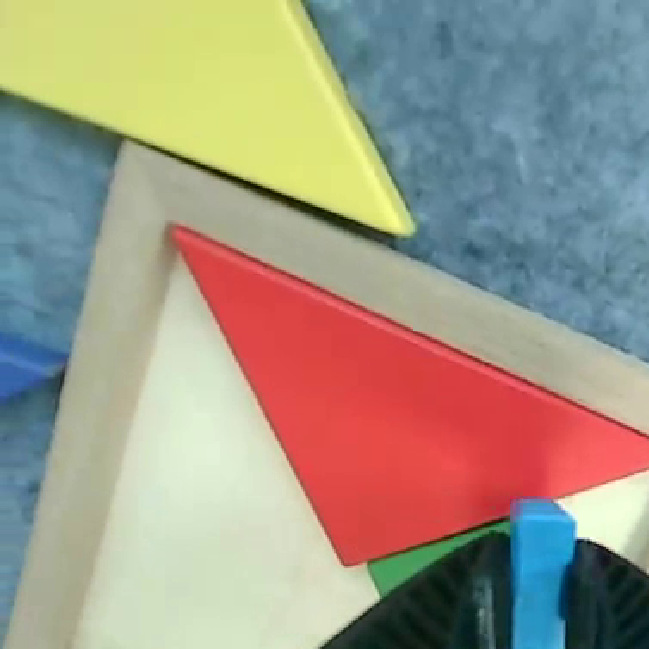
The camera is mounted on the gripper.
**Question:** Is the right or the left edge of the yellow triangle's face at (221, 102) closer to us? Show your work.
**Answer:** Normal (right, down, forward): (-0.31, 0.23, -0.92)
Result: Right

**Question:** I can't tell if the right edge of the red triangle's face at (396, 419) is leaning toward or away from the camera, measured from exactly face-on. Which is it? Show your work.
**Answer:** Normal (right, down, forward): (-0.30, 0.21, -0.93)
Result: Toward

